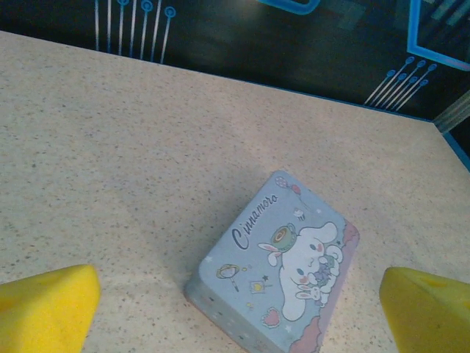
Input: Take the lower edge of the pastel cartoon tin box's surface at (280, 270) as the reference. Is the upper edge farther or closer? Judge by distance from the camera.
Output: farther
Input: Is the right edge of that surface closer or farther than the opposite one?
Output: farther
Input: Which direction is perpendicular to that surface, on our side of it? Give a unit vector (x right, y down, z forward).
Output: x=0.34, y=-0.56, z=-0.75
